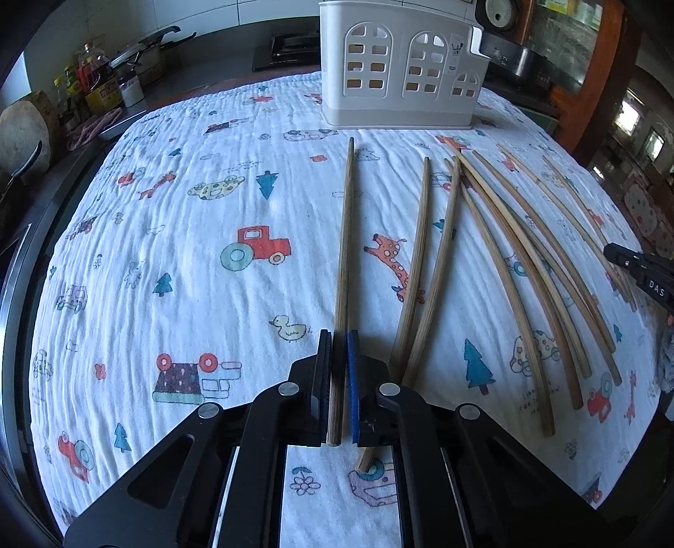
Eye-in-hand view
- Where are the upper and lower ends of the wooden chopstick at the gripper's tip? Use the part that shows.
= (351, 137) and (332, 446)
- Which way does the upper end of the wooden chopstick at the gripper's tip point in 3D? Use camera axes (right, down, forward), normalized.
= x=0.06, y=-0.85, z=0.52
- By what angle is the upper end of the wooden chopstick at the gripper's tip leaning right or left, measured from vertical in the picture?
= right by 3 degrees
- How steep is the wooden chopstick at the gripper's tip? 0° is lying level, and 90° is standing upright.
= 0 degrees
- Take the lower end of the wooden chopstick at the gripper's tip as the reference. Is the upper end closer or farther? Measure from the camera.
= farther
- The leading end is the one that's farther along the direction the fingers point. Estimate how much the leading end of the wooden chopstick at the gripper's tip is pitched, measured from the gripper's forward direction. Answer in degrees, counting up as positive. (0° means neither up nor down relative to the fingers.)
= 43
